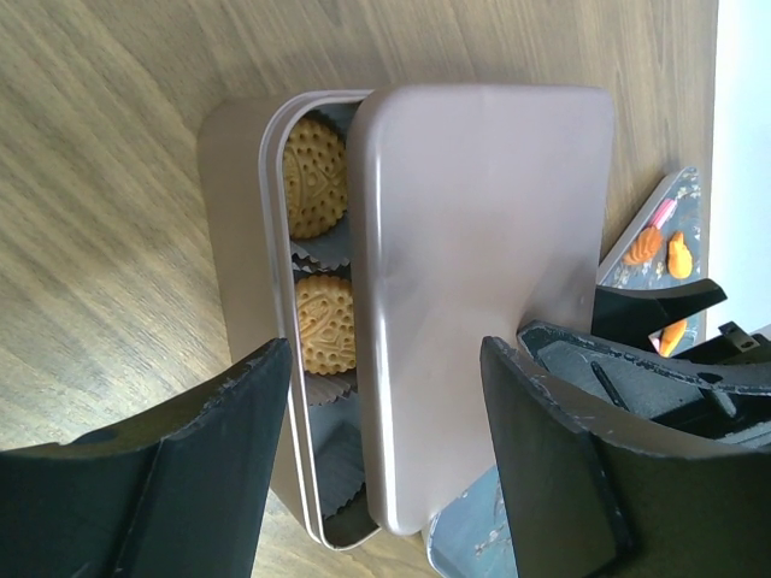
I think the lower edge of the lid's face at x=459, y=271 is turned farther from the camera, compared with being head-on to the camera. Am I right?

Yes.

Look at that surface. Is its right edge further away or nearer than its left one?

Further away.

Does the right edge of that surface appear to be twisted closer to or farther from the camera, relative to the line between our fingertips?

Farther from the camera.

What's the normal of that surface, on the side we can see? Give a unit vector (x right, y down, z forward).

x=0.65, y=0.24, z=-0.72

